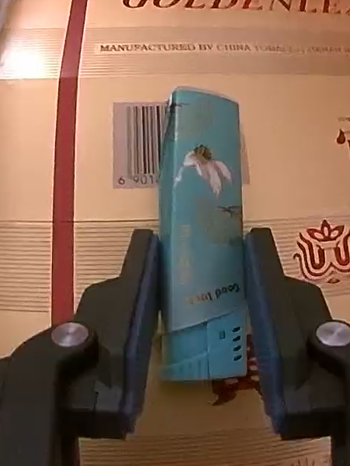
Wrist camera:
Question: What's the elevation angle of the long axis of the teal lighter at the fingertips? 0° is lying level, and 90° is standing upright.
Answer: 5°

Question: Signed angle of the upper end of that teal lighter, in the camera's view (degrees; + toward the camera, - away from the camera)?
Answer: -18

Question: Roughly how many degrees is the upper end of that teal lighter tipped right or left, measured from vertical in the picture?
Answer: left by 1°

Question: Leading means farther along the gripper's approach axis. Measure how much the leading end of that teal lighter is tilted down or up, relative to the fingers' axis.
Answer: up by 44°

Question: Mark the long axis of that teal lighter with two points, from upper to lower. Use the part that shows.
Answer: [199, 88] and [204, 385]

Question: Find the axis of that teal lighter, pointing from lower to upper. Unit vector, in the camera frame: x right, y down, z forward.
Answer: x=0.01, y=-0.96, z=0.29

